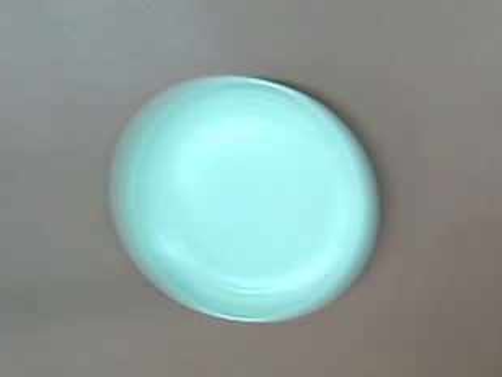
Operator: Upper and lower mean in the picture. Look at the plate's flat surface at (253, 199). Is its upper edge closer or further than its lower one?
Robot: Closer.
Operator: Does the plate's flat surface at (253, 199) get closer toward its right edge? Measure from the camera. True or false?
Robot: True.
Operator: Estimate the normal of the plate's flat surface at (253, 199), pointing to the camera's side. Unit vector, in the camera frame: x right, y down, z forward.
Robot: (-0.19, 0.20, -0.96)
